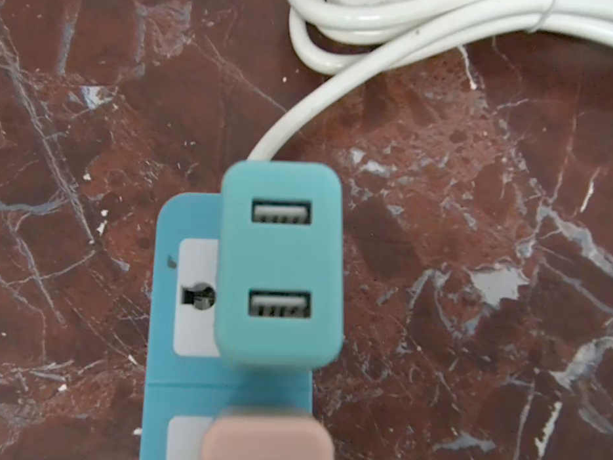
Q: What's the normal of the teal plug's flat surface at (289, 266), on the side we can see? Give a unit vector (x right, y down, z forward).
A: (0.08, -0.31, -0.95)
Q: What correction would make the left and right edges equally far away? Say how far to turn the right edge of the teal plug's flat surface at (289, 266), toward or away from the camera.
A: Turn it toward the camera by 3 degrees.
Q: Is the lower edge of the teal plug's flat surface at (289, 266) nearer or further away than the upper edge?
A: Nearer.
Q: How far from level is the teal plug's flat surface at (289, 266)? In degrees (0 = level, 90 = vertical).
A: 3 degrees.
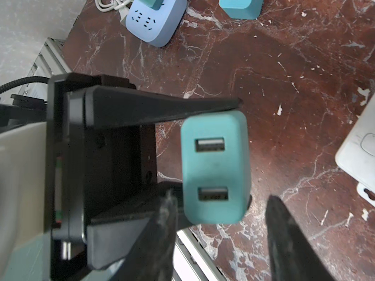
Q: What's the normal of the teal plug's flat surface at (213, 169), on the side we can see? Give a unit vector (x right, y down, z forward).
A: (-0.31, 0.10, -0.94)
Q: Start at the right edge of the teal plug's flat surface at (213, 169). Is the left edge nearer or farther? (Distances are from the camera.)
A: Farther.
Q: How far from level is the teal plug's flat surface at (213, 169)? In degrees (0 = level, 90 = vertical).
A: 20 degrees.
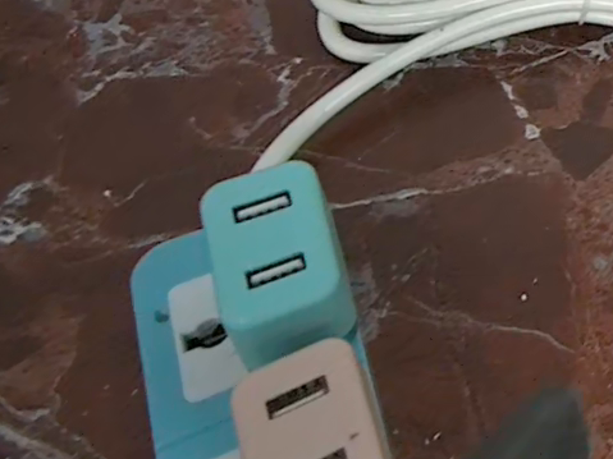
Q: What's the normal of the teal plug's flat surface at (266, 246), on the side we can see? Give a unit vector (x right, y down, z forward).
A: (-0.17, -0.38, -0.91)
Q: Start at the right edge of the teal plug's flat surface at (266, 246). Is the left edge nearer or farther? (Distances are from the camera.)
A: Farther.
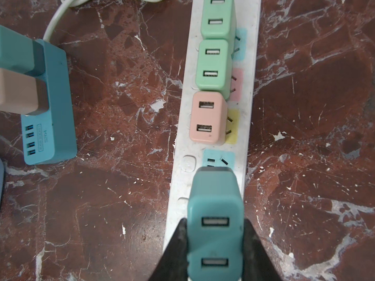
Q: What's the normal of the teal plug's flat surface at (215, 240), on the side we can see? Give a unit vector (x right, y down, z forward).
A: (-0.14, 0.12, -0.98)
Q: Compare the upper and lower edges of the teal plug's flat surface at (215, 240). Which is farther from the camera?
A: Lower.
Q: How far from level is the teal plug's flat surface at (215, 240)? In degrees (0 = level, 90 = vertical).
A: 13 degrees.
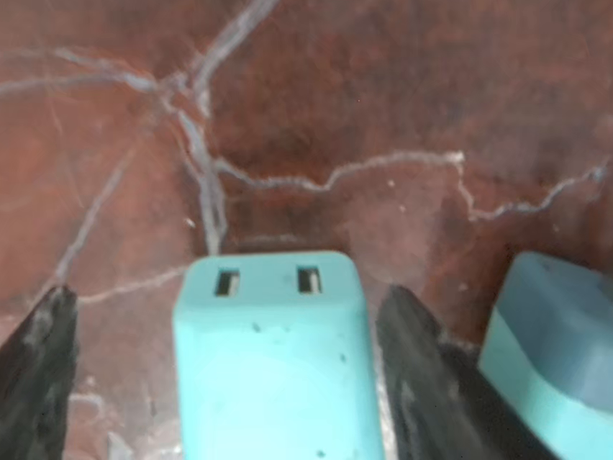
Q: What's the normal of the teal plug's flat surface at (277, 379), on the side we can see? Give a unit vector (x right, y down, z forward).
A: (0.06, 0.31, -0.95)
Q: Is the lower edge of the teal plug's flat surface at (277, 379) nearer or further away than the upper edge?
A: Further away.
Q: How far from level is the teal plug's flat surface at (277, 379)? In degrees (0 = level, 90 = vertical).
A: 7 degrees.
